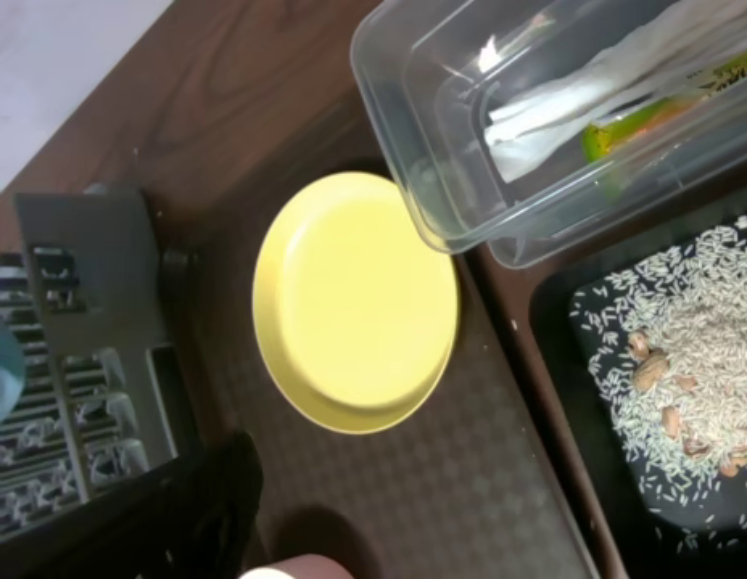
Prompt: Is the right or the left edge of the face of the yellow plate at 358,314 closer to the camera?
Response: The right edge.

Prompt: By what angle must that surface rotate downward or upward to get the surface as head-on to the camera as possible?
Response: Turn it 4 degrees upward.

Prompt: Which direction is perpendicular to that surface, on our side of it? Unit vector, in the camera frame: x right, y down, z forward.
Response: (-0.63, 0.02, -0.78)

